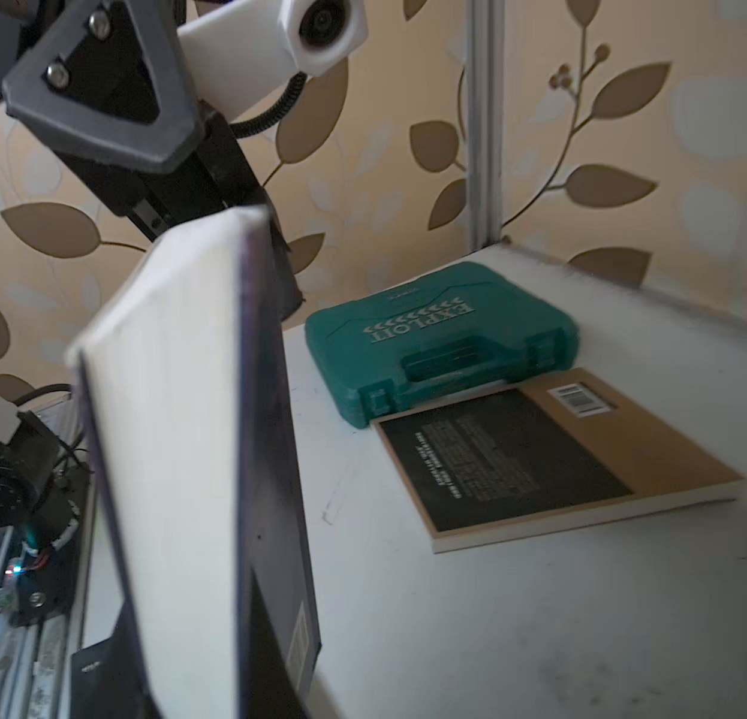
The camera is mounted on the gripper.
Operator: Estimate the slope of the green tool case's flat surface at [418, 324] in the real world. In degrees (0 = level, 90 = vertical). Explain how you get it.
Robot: Normal (right, down, forward): (-0.12, -0.77, -0.62)
Up: (-0.12, -0.80, -0.58)
Result: 3 degrees
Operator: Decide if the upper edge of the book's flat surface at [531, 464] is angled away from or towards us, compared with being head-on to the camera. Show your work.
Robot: Normal (right, down, forward): (-0.14, -0.82, -0.55)
Result: away from us
